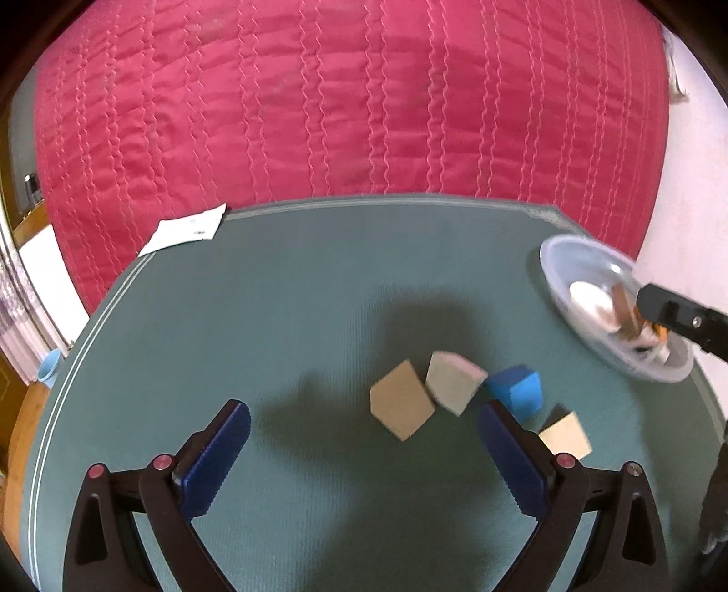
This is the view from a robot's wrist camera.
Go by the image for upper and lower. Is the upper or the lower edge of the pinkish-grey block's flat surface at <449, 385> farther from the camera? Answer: Lower.
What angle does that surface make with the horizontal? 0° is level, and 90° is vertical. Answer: 89°.
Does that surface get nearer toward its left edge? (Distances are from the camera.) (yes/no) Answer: No.
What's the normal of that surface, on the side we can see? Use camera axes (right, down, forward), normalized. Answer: (-0.69, 0.45, -0.56)
